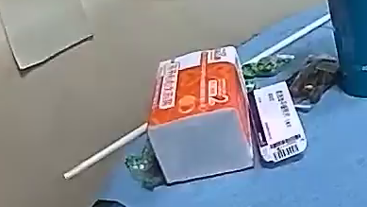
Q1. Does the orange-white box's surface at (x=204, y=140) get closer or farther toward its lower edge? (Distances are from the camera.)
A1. Farther

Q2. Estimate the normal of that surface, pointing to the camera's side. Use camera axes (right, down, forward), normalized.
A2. (-0.08, 0.53, -0.85)

